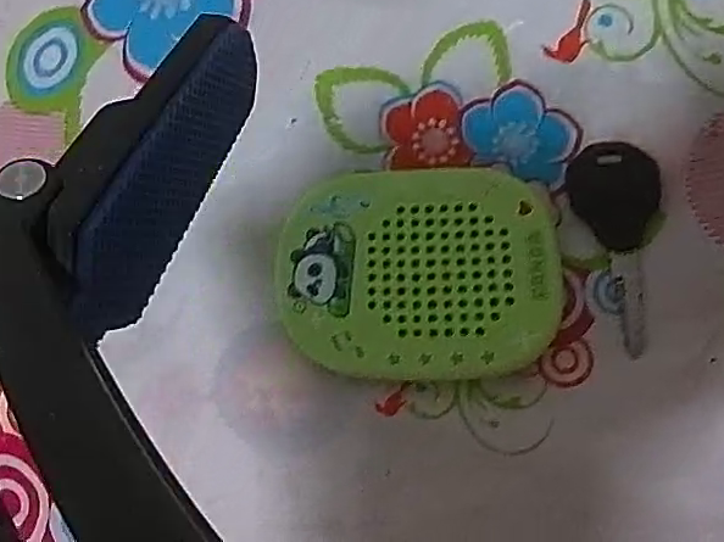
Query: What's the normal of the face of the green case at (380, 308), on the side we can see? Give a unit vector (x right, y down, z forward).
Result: x=-0.25, y=-0.23, z=-0.94
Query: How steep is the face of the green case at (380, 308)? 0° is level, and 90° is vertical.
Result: 0°
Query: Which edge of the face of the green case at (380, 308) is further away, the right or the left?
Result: The left edge
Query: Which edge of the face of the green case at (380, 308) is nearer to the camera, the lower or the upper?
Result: The lower edge
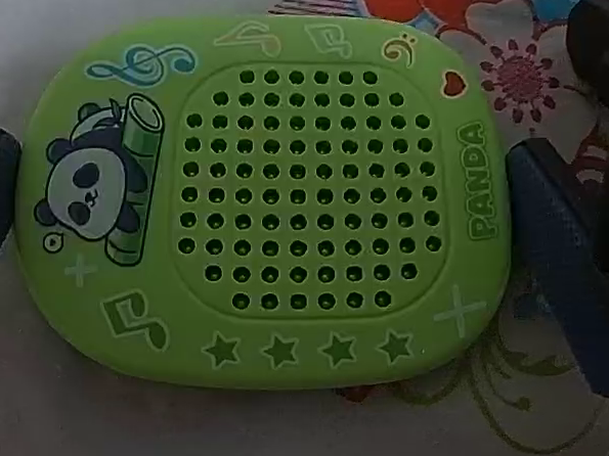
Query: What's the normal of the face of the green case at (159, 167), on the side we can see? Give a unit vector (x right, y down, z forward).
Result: x=0.07, y=-0.22, z=-0.97
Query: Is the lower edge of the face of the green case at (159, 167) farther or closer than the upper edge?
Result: Closer
